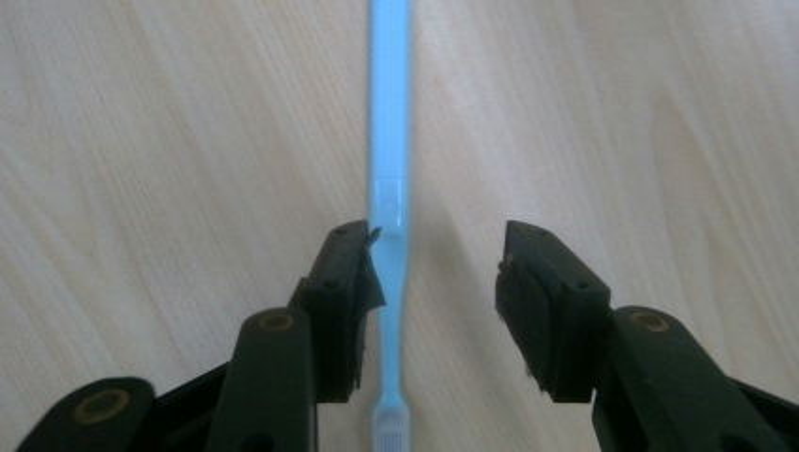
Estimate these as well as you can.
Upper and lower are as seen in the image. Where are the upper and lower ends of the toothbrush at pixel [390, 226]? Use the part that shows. [389, 0] and [391, 451]
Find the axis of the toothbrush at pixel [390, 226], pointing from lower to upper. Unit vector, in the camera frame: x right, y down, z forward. (0.00, -0.99, -0.10)
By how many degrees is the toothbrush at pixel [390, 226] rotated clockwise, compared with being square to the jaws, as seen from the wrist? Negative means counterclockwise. -1
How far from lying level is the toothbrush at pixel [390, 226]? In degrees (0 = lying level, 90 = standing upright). 1 degree
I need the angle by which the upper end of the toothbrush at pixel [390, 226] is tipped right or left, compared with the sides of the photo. 0 degrees
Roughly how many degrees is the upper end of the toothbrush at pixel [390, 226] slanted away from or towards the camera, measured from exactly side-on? 8 degrees towards
